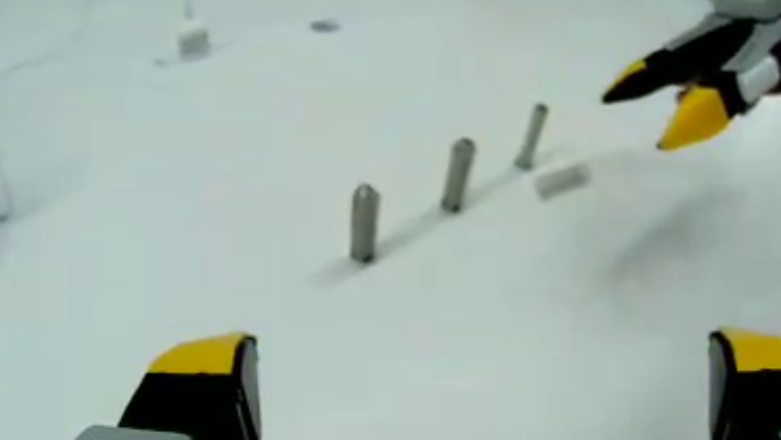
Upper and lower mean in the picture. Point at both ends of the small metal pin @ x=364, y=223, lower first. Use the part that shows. x=362, y=262 and x=367, y=185
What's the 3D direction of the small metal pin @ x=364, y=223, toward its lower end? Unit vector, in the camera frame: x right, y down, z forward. x=-0.09, y=0.70, z=0.71
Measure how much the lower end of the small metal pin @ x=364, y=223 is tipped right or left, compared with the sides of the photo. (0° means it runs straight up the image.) Left by 4 deg.
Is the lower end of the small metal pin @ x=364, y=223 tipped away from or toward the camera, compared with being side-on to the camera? Away.
